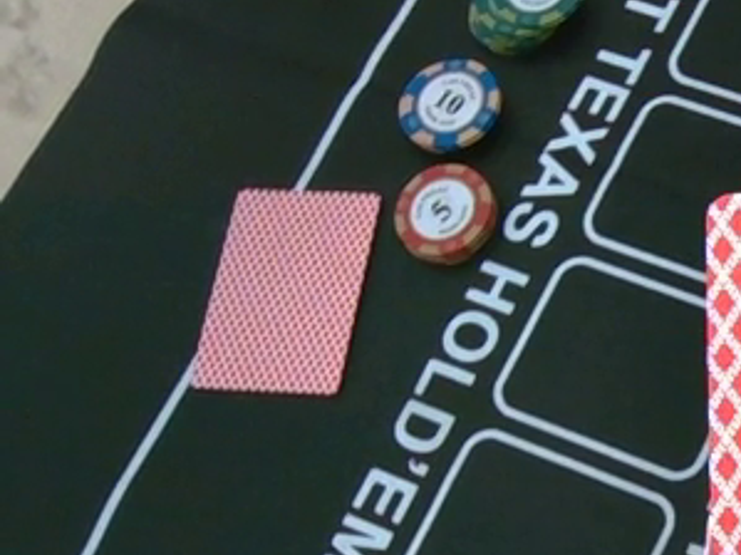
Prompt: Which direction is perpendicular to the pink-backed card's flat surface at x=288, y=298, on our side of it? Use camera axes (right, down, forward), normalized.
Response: (-0.57, -0.40, -0.72)

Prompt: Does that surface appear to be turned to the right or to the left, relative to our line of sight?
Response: left

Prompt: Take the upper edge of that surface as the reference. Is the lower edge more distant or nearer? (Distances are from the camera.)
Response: nearer

